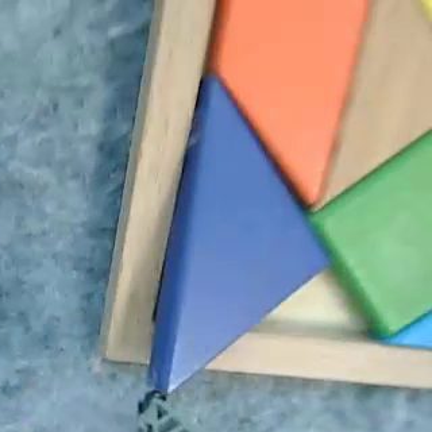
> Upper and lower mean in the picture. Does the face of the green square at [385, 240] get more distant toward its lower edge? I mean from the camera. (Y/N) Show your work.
Normal (right, down, forward): x=0.30, y=0.17, z=-0.94
Result: Y
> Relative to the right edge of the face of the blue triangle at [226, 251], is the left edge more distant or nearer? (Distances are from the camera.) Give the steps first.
Normal (right, down, forward): x=0.47, y=0.00, z=-0.88
Result: Nearer
